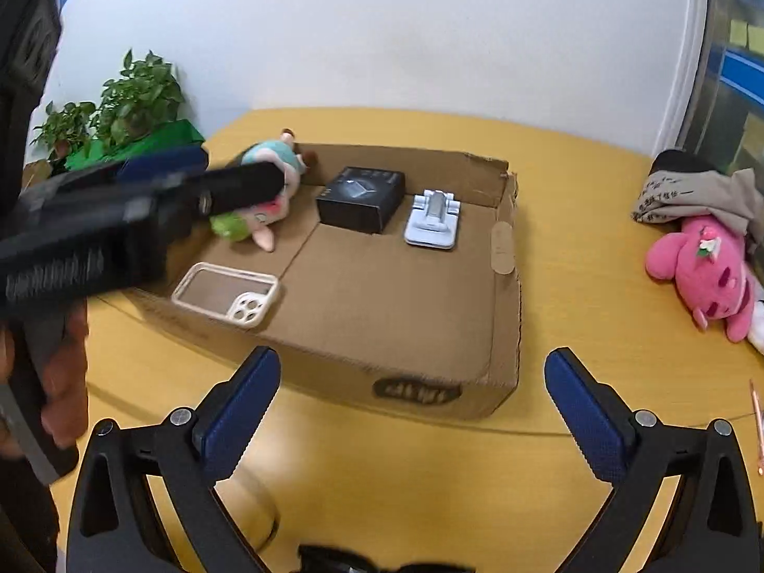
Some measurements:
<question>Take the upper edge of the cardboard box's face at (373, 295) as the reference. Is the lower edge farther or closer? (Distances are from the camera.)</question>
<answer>closer</answer>
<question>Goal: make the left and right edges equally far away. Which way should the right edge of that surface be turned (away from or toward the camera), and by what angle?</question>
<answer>turn it 5 degrees away from the camera</answer>
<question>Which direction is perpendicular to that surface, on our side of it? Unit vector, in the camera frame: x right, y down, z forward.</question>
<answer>x=-0.05, y=-0.64, z=-0.76</answer>
